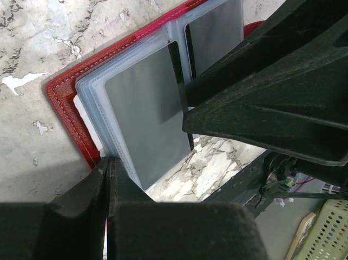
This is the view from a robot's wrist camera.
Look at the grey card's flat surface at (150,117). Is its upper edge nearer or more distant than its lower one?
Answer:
Nearer
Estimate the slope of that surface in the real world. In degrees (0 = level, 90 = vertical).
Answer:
2 deg
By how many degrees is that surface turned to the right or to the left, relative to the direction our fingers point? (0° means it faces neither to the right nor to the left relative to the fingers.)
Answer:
Right by 35 deg
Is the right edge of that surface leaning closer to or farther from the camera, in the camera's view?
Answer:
Farther
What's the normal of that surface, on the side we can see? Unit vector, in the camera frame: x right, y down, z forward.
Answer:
[0.70, 0.32, -0.64]
